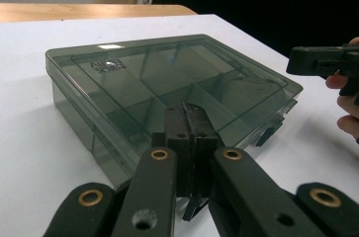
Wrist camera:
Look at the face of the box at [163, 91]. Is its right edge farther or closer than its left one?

Farther

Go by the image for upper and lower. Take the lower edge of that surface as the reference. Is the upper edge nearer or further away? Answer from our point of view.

Further away

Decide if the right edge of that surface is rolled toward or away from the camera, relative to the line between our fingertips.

Away

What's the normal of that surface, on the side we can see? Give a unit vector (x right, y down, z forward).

(0.34, -0.70, -0.62)

